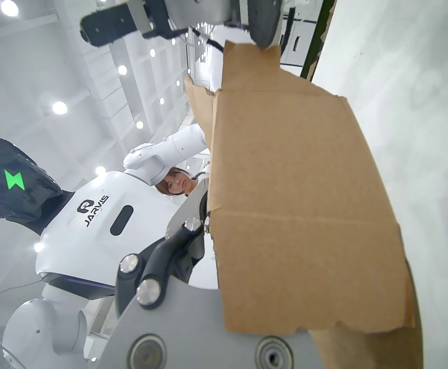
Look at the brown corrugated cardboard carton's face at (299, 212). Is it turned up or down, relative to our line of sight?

up

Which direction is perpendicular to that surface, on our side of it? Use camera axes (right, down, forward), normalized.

(0.01, -0.44, -0.90)

